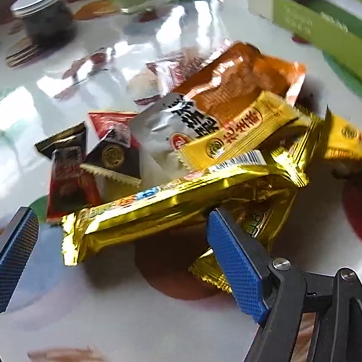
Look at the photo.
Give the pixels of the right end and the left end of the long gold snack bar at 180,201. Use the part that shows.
297,153 and 58,238
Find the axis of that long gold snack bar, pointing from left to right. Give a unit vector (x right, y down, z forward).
x=0.94, y=-0.34, z=-0.05
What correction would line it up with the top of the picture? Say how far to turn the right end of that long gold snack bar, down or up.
Turn it 20° down.
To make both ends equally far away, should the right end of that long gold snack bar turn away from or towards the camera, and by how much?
Turn it 6° away from the camera.
